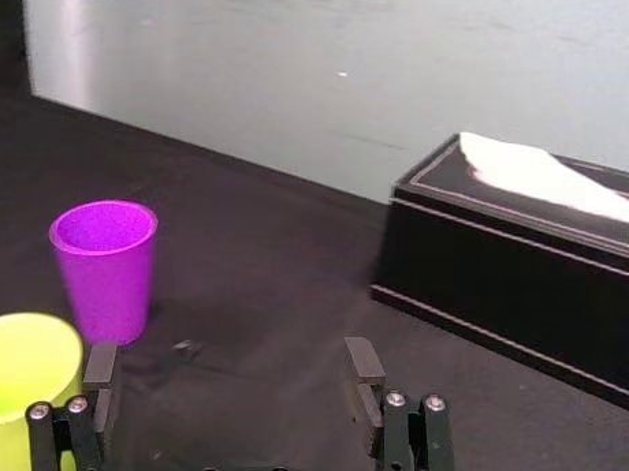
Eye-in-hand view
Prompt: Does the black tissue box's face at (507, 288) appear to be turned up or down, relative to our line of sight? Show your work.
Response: Normal (right, down, forward): [-0.51, 0.42, -0.75]
Result: down

